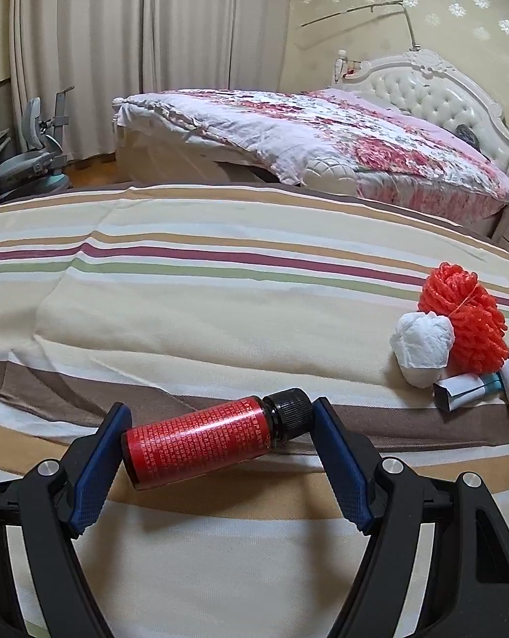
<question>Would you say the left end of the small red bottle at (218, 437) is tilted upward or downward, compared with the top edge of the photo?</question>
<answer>Down</answer>
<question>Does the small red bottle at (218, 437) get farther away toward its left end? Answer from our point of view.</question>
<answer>No</answer>
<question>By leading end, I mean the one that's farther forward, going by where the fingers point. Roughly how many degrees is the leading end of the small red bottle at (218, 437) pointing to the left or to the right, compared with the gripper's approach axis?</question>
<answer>71° right</answer>
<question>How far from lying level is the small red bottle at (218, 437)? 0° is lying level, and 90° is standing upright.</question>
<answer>3°</answer>
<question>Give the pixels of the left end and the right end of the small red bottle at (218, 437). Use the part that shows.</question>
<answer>(124, 464) and (311, 403)</answer>
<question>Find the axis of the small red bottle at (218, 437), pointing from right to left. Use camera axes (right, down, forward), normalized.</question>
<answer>[-0.89, 0.21, -0.40]</answer>
